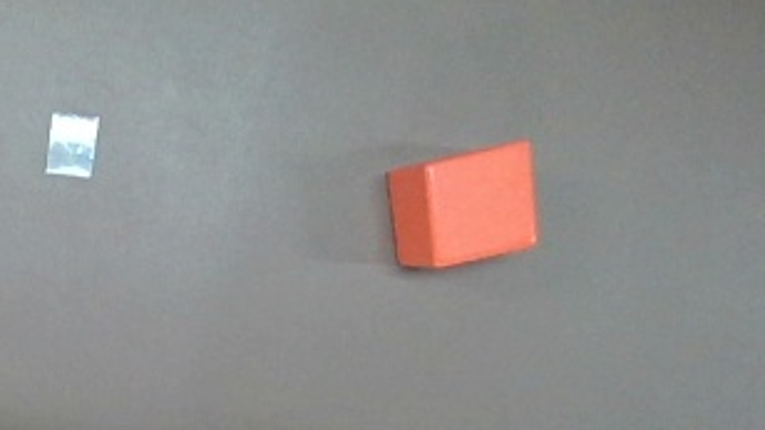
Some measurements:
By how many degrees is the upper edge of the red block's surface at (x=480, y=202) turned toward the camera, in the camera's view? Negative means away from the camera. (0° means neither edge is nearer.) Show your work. Normal (right, down, forward): [0.31, 0.07, -0.95]
Result: 4
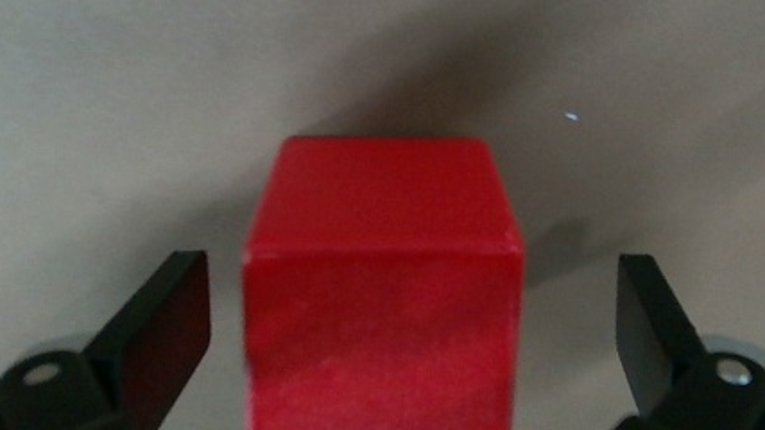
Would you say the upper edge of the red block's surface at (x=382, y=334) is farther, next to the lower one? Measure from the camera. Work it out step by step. Normal (right, down, forward): [0.02, 0.48, -0.88]
Result: No
